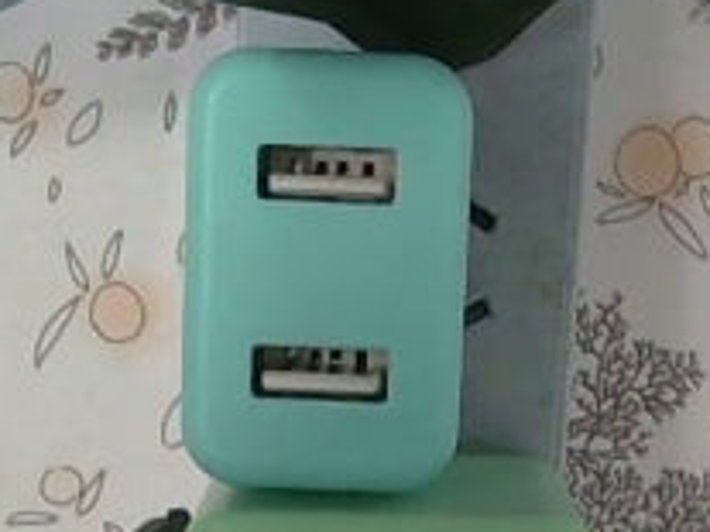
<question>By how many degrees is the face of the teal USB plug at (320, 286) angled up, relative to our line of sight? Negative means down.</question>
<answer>-1</answer>
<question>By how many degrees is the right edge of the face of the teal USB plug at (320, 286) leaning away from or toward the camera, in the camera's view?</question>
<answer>2 degrees toward.</answer>
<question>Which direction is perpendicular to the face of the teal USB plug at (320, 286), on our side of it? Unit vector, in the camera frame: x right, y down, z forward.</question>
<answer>(0.00, 0.00, -1.00)</answer>
